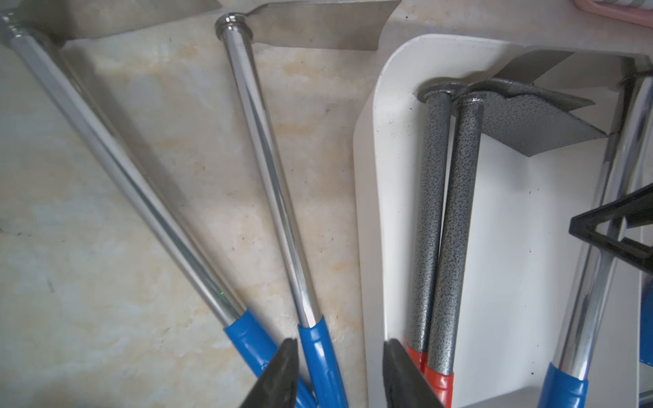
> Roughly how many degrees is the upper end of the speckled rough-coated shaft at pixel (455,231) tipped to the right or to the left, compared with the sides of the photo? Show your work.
Ends: upper (473,92); lower (437,372)
Result: 7° right
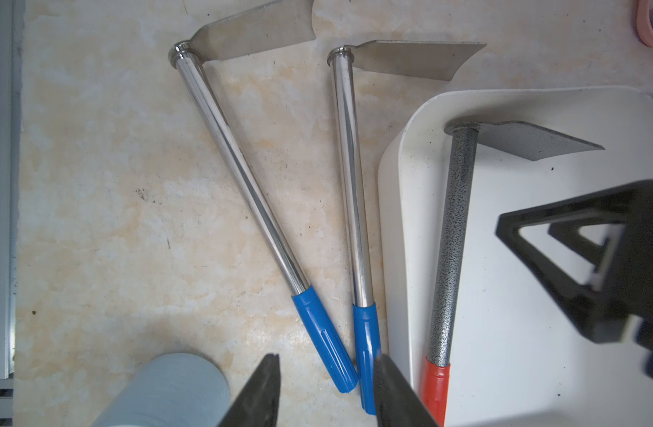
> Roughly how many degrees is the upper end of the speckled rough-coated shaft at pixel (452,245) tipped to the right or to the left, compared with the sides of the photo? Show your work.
Ends: upper (466,127); lower (436,365)
Result: 7° right
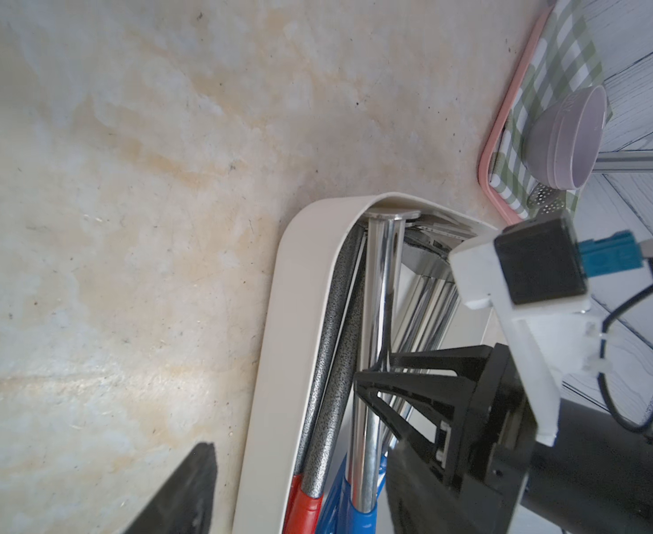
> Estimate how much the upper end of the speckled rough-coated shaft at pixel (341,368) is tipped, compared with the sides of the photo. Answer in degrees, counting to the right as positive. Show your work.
Ends: upper (367,259); lower (311,496)
Result: 13
